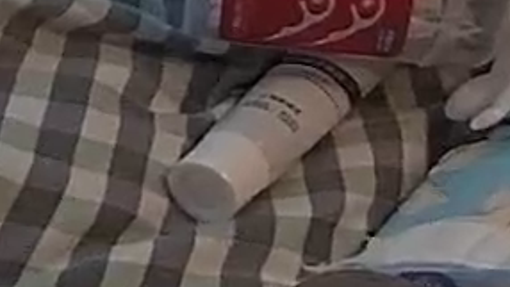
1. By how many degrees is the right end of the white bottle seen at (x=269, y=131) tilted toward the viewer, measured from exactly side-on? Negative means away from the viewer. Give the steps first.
Ends: right (x=355, y=53); left (x=181, y=206)
Axis, left to right (right, down, forward): x=0.52, y=-0.49, z=0.70
Result: -46
